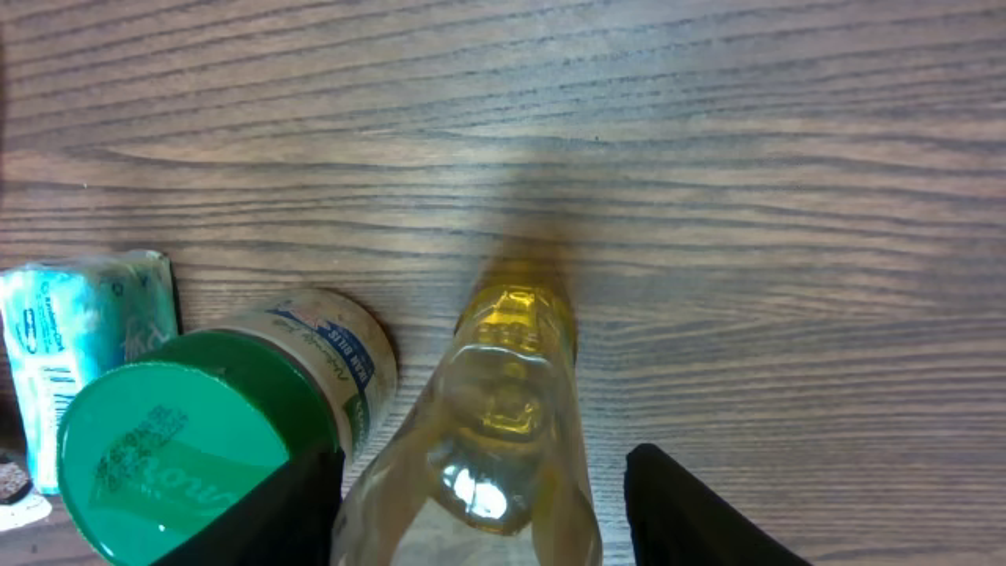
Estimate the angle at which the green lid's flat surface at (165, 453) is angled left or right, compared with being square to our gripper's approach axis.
5° left

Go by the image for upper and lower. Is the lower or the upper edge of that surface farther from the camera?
lower

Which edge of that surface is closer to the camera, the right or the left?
right

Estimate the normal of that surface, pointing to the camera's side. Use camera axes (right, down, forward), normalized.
x=-0.08, y=0.20, z=-0.98

